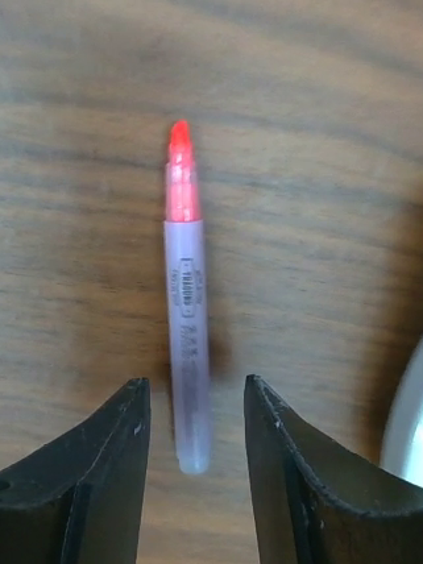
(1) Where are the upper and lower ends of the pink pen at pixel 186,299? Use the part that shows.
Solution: 178,120 and 195,473
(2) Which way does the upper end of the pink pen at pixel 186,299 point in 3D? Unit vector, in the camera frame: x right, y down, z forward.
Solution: x=-0.03, y=-0.97, z=-0.24
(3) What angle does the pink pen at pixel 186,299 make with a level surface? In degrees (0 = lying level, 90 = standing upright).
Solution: 1 deg
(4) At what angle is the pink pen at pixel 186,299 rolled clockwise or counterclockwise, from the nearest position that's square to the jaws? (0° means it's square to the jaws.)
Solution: 3 deg CCW
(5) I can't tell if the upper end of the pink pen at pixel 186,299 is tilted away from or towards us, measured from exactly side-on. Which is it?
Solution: towards
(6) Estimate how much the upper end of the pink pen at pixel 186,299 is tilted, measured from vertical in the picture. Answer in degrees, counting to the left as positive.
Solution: 3
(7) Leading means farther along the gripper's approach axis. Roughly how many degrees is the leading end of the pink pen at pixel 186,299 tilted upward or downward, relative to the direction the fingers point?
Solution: 58 deg up
